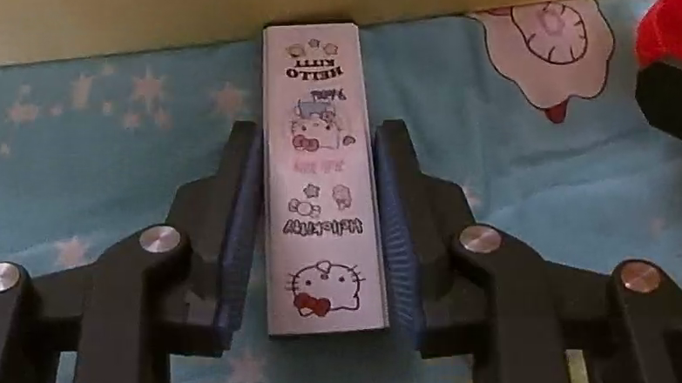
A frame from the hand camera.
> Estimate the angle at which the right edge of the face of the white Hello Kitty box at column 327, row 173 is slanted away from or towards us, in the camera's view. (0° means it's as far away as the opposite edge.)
3° away
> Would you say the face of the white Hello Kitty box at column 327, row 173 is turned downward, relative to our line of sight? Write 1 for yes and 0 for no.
0
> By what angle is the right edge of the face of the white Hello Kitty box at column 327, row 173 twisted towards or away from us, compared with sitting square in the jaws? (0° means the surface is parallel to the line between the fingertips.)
2° away
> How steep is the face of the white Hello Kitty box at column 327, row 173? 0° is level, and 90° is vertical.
1°
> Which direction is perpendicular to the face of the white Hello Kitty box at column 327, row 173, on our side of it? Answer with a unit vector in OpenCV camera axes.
x=0.08, y=-0.26, z=-0.96
